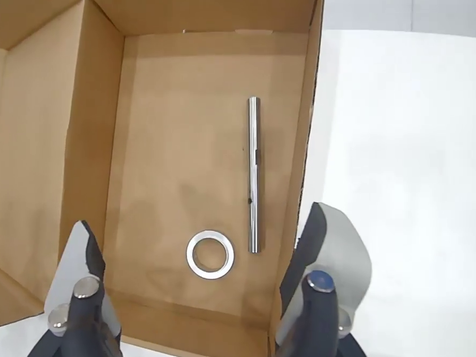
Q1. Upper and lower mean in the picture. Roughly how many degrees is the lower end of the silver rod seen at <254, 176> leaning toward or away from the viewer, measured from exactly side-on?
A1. 7 degrees toward

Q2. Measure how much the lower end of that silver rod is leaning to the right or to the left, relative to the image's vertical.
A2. 0 degrees

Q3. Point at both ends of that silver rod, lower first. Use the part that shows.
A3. <253, 253> and <254, 96>

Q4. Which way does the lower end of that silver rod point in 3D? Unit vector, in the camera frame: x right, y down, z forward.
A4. (-0.01, 0.99, -0.10)

